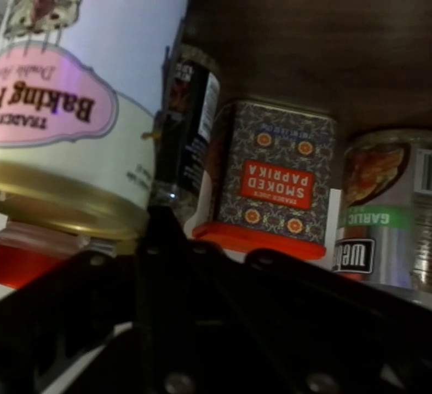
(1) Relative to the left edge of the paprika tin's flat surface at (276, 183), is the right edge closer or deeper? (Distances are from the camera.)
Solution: deeper
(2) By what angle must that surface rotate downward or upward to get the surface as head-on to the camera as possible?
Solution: turn it 15° down
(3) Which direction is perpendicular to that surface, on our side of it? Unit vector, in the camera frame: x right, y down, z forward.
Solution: [0.29, -0.21, -0.94]
